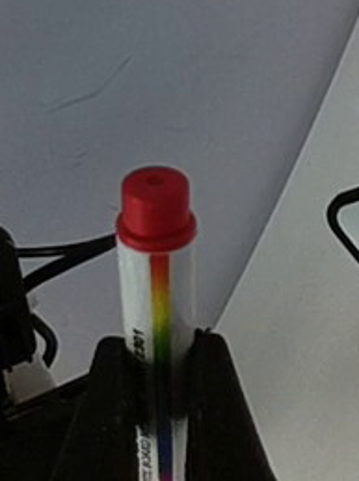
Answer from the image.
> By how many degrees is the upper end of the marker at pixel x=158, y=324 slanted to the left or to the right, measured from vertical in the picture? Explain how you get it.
Ends: upper x=155, y=168; lower x=161, y=480
Result: 1° to the left
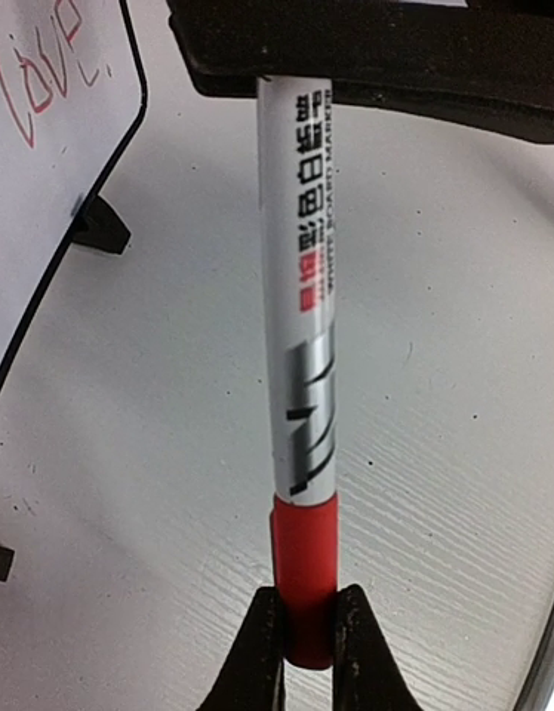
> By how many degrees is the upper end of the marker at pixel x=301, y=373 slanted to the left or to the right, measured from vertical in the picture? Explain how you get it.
Ends: upper x=292, y=77; lower x=314, y=669
Result: 2° to the left
